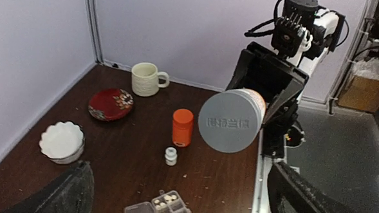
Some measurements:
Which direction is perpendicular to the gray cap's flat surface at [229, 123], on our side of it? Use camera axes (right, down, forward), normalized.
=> [-0.42, 0.15, -0.90]
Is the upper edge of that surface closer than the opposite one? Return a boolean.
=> True
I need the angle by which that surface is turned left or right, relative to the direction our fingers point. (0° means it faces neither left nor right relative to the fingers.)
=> Left by 29°.
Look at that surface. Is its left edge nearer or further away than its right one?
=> Further away.
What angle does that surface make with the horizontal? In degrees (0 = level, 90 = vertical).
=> 60°.
